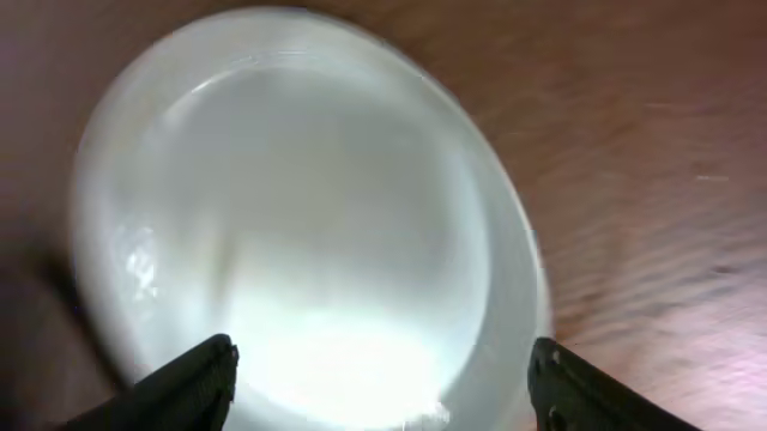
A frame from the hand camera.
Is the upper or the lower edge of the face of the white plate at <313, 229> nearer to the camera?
Upper
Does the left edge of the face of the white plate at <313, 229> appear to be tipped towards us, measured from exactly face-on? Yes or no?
No
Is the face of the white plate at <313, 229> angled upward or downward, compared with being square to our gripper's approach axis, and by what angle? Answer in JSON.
{"direction": "up", "degrees": 15}
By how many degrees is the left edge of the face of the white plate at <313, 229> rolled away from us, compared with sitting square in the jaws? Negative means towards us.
16
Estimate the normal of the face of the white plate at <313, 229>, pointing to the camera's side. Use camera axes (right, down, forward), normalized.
x=-0.27, y=0.16, z=-0.95
